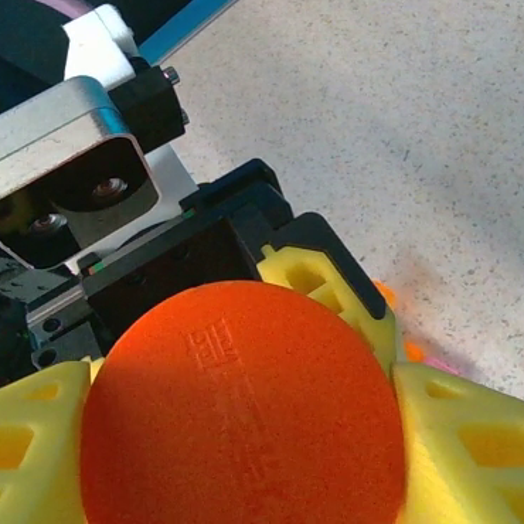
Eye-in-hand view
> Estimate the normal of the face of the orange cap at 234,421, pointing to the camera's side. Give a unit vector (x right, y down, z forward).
x=-0.01, y=-0.38, z=-0.92
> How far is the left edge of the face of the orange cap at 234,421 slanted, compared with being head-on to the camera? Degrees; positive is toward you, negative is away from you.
-3
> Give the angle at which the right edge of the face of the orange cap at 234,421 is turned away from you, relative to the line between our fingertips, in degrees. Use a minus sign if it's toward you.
-2
